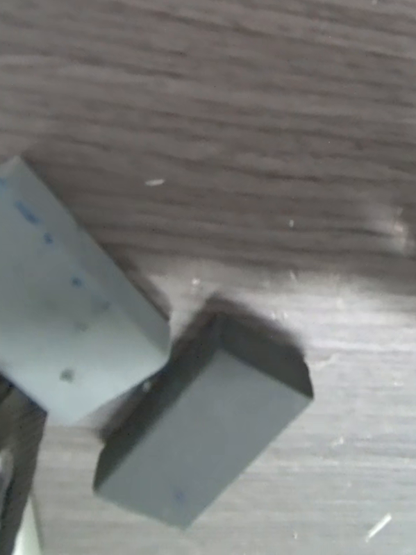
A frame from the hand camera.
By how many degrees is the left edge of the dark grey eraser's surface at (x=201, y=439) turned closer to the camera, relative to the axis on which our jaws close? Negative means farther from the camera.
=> 7
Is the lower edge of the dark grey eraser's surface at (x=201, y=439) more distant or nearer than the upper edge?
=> More distant
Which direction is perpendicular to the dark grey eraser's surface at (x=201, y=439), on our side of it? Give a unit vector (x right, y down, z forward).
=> (0.03, 0.62, -0.78)
